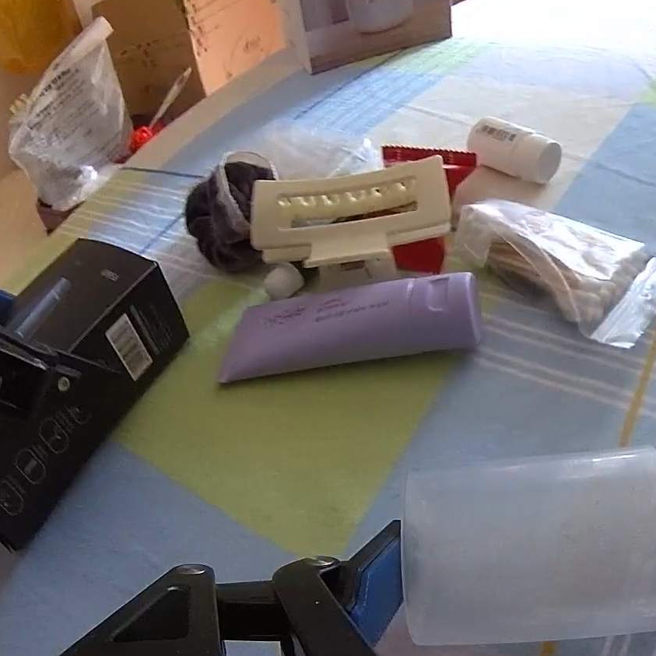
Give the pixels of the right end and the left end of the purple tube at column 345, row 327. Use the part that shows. column 479, row 304 and column 213, row 353
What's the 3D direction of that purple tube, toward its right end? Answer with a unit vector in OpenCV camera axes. (0.89, -0.16, -0.42)
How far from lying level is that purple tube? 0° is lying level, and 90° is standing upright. 9°.
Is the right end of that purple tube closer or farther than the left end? Closer.
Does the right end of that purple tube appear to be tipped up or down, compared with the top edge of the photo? Up.
